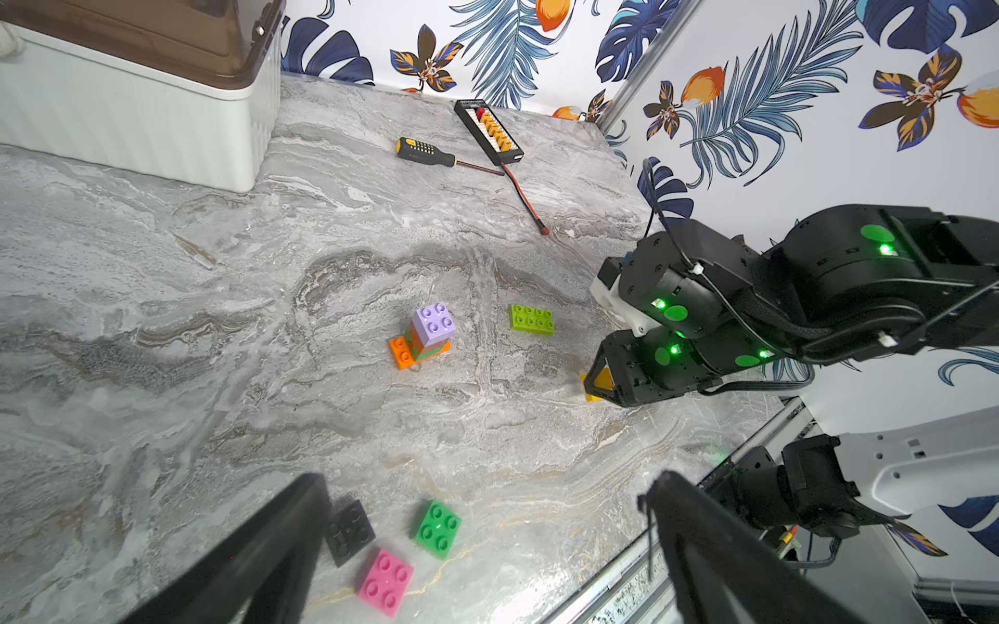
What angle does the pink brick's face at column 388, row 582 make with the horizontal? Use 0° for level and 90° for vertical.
5 degrees
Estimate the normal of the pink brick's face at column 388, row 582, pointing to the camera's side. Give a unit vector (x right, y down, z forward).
(0.39, -0.40, -0.83)
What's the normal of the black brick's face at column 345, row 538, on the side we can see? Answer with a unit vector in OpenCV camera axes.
(0.39, -0.48, -0.79)
